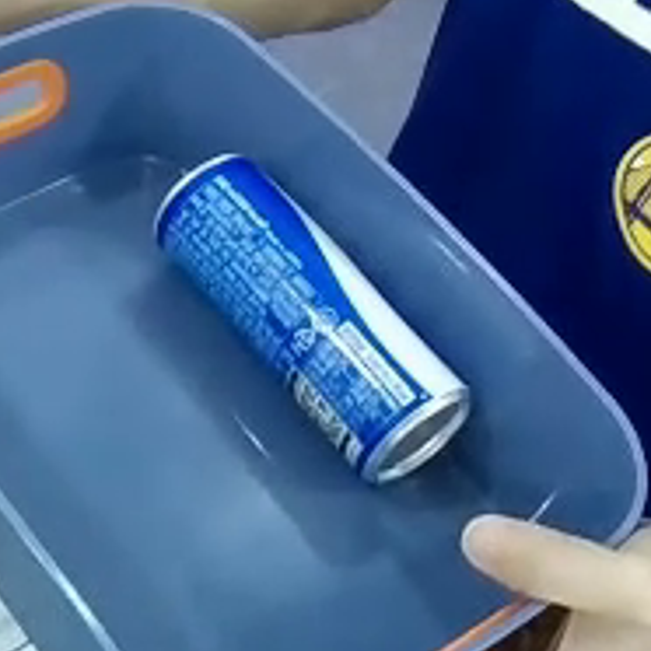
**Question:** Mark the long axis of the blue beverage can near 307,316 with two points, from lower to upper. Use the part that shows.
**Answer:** 431,457 and 177,181

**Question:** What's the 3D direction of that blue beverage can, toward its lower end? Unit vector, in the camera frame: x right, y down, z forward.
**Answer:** (0.62, 0.69, -0.38)

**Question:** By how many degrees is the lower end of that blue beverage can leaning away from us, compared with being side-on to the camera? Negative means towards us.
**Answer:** -23

